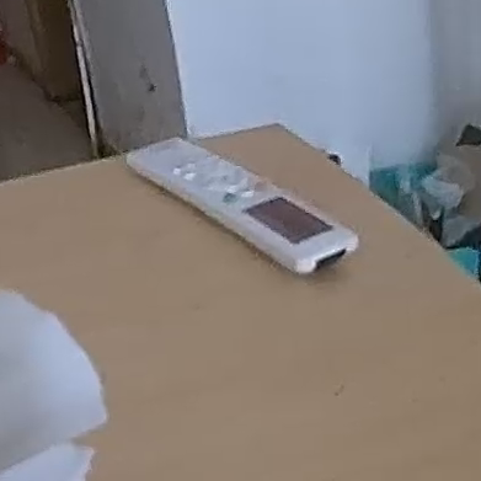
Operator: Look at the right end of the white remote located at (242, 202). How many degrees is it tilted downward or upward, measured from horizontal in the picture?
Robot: 30° down
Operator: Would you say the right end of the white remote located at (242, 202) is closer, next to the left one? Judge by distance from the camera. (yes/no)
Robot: yes
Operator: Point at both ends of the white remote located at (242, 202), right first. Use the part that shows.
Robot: (348, 268) and (131, 143)
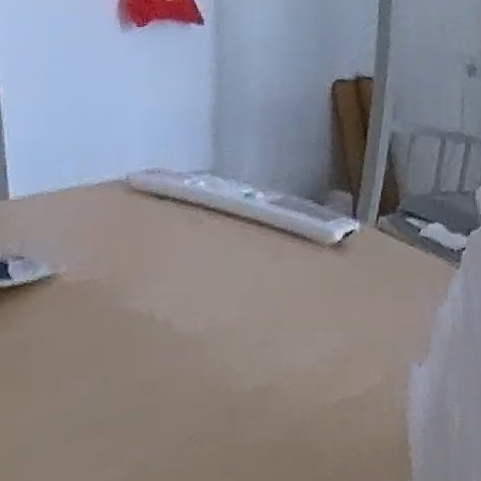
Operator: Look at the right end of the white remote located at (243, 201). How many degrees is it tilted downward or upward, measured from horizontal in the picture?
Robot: 15° down
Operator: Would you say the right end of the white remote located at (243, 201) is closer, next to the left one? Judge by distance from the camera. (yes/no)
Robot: yes
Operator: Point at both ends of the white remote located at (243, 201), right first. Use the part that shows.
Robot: (356, 236) and (127, 175)
